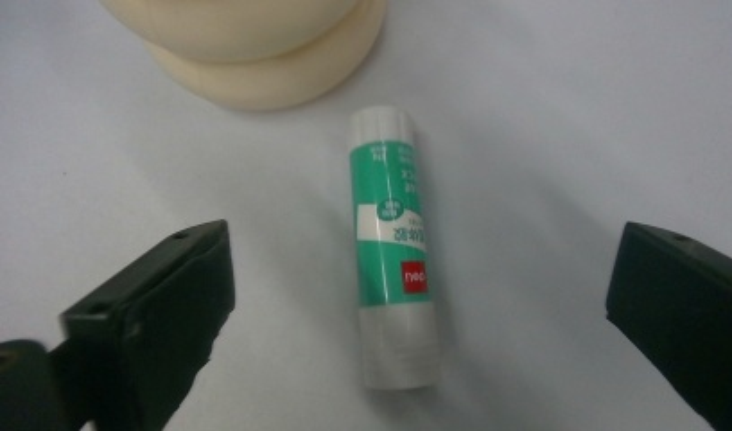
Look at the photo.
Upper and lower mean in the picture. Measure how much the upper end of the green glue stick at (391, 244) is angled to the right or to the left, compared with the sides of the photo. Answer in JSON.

{"direction": "left", "degrees": 4}

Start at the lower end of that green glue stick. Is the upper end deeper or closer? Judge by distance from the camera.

deeper

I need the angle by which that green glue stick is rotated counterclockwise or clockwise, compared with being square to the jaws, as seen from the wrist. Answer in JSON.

{"direction": "CCW", "degrees": 5}

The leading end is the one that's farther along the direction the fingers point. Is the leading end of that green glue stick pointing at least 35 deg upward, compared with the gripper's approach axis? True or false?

true

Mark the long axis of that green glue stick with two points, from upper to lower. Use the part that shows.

(381, 106) and (402, 389)

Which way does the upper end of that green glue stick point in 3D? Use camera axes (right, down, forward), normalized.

(-0.06, -0.97, 0.24)

